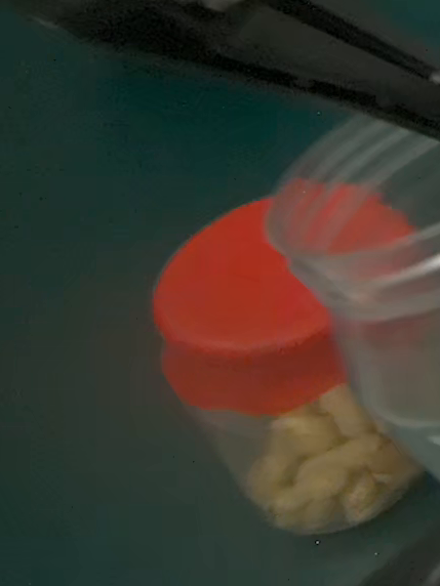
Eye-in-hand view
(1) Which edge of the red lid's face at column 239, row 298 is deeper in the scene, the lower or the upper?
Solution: upper
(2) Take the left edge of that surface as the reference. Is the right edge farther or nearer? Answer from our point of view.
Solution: nearer
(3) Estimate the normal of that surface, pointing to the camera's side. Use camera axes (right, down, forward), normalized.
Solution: x=-0.30, y=-0.58, z=-0.76
